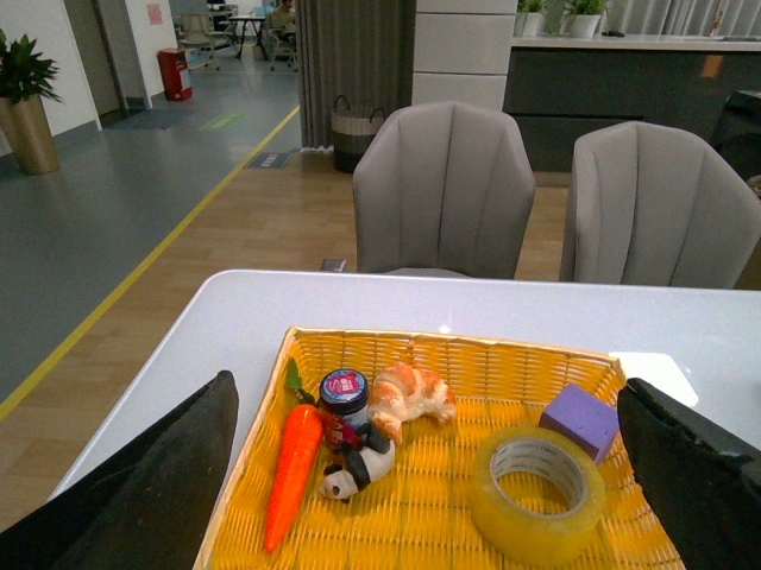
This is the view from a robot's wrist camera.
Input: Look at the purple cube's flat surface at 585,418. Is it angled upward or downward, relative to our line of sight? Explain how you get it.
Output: Normal (right, down, forward): x=0.03, y=-0.82, z=-0.57
Result: Upward
